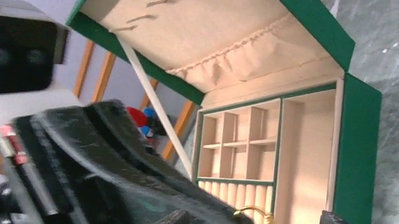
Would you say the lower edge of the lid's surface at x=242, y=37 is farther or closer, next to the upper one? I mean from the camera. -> Farther.
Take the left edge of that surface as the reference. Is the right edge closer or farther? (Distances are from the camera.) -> Closer.
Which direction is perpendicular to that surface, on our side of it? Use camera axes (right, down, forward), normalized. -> [-0.39, 0.85, -0.36]
